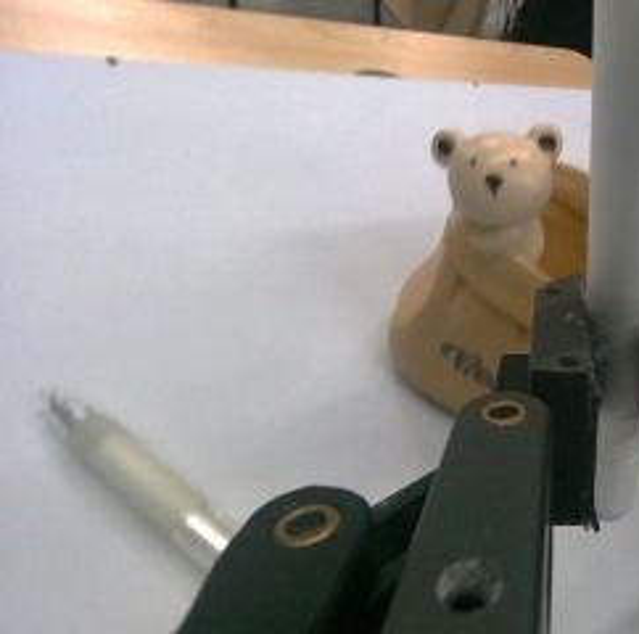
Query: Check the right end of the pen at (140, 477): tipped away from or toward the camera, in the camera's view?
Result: Toward the camera.
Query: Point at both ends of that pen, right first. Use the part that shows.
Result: (224, 556) and (47, 391)
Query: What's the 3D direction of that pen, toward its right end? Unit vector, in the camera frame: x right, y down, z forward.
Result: x=0.67, y=0.62, z=-0.40
